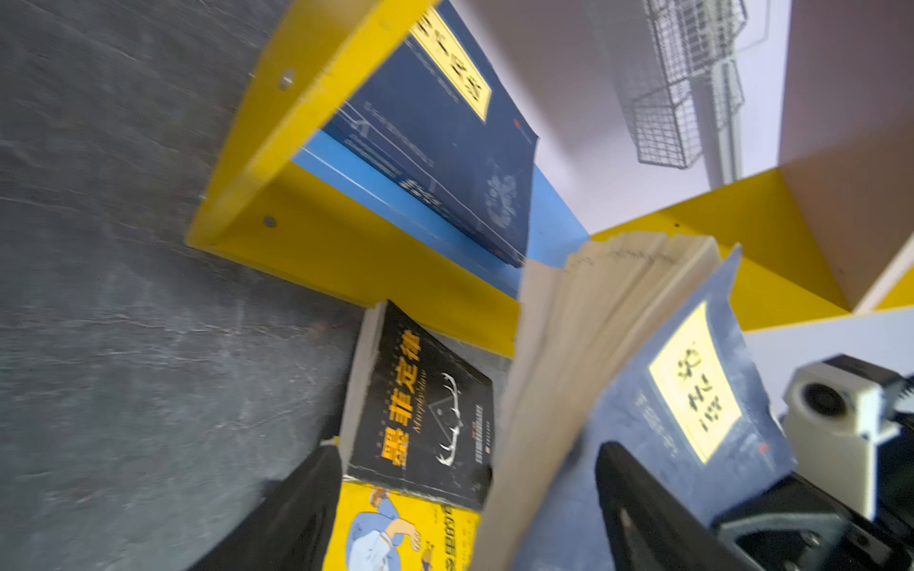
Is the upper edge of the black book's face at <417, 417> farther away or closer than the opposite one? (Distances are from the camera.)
Farther away
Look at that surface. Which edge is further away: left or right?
Right
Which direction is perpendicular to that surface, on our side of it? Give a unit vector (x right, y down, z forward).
x=0.82, y=-0.34, z=-0.47
